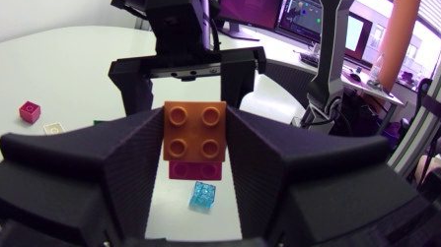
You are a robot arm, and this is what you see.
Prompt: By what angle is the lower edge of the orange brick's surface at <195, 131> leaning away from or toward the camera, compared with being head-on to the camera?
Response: Away from the camera by 6°.

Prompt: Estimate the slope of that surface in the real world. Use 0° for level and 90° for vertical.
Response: 60°.

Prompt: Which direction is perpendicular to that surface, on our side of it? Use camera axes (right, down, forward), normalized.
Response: [0.03, 0.07, -1.00]

